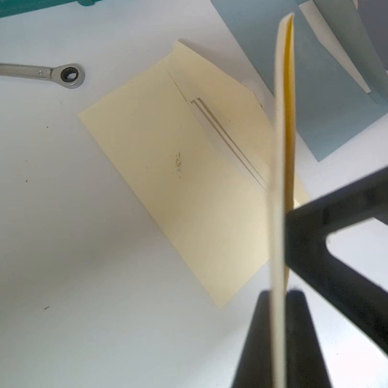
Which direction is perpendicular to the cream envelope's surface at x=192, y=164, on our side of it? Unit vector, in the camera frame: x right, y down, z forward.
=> [-0.12, -0.16, -0.98]
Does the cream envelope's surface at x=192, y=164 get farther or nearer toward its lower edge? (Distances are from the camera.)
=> Nearer.
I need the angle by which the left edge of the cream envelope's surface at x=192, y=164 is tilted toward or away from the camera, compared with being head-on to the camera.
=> Away from the camera by 8 degrees.
